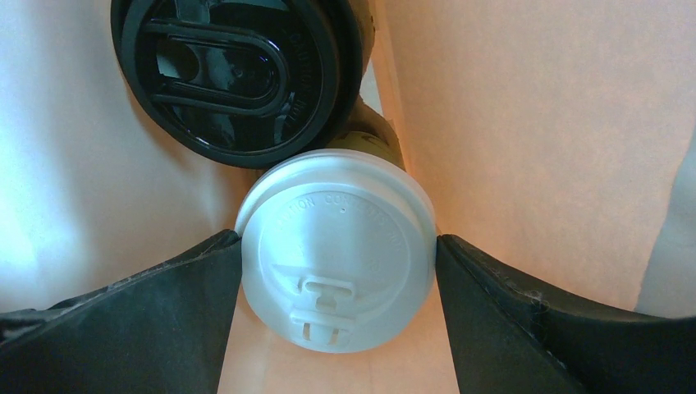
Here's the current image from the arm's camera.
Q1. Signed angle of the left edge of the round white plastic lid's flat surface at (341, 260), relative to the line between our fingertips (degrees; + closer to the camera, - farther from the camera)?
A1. -6

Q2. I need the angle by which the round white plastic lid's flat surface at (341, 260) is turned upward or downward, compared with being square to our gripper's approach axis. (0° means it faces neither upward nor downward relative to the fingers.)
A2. up by 32 degrees

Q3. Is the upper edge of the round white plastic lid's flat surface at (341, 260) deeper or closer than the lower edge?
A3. closer

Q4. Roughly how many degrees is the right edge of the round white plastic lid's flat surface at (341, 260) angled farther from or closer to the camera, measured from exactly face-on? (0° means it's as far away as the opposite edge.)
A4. closer by 7 degrees

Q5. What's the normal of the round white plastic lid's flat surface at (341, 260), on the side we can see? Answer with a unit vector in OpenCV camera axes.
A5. [-0.09, 0.31, -0.95]

